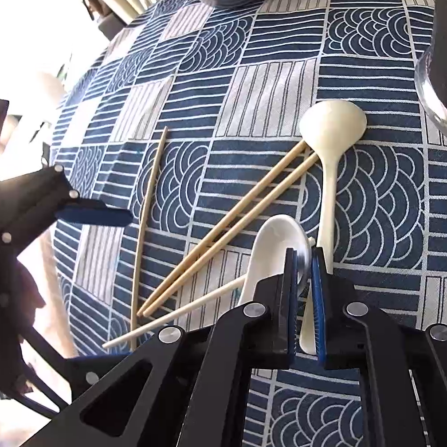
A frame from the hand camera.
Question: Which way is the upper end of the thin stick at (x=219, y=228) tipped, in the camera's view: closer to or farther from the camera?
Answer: Closer to the camera

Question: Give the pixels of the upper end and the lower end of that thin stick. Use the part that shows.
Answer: (x=305, y=142) and (x=137, y=315)

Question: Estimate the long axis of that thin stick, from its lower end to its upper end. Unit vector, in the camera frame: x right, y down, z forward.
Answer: x=0.68, y=-0.69, z=-0.22

